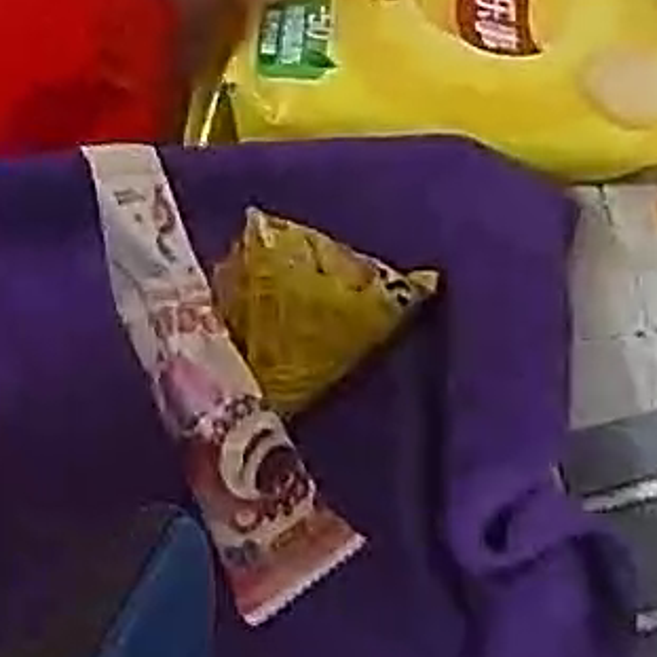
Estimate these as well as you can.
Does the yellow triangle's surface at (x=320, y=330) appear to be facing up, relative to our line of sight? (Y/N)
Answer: N
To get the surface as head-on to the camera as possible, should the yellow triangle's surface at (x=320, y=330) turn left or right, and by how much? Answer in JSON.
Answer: {"turn": "left", "degrees": 46}
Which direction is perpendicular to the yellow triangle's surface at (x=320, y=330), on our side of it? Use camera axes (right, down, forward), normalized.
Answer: (0.71, 0.20, -0.68)
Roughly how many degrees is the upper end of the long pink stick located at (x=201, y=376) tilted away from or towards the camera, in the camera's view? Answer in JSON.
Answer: {"direction": "towards", "degrees": 3}
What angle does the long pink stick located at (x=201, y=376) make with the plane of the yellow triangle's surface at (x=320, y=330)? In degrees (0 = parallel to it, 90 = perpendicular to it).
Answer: 26 deg.
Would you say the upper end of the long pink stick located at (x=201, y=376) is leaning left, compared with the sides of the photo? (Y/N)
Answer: Y
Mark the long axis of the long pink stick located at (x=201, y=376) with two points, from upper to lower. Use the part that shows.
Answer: (x=103, y=146) and (x=309, y=601)
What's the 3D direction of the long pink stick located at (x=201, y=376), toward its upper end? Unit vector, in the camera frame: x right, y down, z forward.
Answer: (-0.41, -0.91, -0.05)
